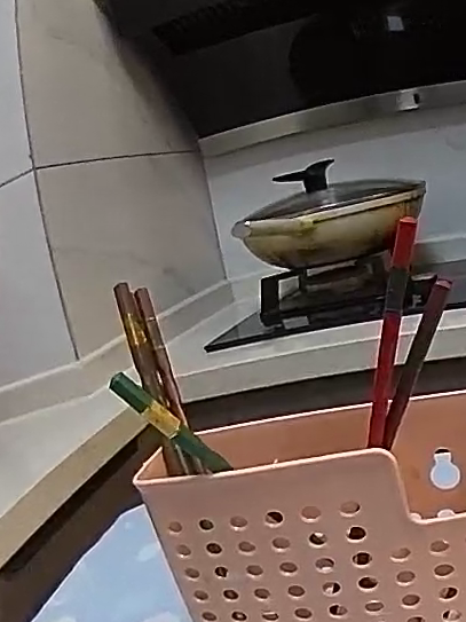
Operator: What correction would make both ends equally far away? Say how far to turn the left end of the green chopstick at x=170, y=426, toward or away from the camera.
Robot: turn it away from the camera by 16 degrees
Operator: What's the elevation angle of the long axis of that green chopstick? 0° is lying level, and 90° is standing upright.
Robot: 59 degrees
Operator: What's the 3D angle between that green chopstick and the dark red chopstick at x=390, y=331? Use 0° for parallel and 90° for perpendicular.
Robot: 45 degrees
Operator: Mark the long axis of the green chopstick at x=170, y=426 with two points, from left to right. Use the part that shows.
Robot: x=112, y=376 and x=228, y=475
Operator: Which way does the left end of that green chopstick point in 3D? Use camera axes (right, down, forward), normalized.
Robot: [-0.69, -0.68, -0.24]
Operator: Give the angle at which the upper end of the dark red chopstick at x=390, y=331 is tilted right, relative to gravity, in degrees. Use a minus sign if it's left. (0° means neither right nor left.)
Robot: 16
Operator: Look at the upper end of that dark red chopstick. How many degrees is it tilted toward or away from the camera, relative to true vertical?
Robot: toward by 4 degrees
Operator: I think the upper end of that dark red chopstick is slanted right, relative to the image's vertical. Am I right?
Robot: yep
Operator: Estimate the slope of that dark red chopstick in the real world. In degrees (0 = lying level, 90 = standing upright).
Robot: 73 degrees
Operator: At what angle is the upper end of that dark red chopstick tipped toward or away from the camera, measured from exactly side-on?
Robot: toward by 17 degrees
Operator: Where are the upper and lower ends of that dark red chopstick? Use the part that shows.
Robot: x=408, y=216 and x=375, y=447
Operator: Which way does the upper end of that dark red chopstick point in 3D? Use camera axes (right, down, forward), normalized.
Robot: [0.03, -0.96, -0.26]
